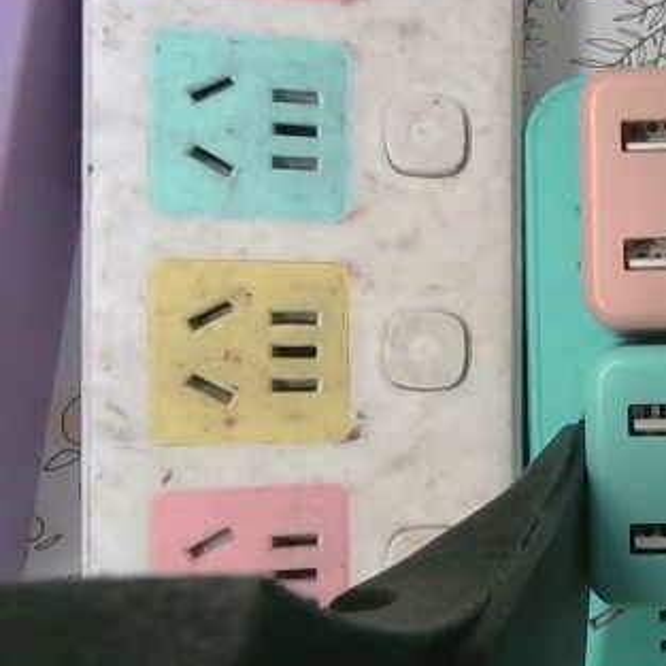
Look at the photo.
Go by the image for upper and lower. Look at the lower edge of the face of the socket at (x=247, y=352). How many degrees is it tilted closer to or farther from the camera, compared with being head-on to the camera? 0 degrees
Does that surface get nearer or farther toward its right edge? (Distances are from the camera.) nearer
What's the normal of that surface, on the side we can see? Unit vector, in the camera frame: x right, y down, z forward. [-0.13, -0.03, -0.99]
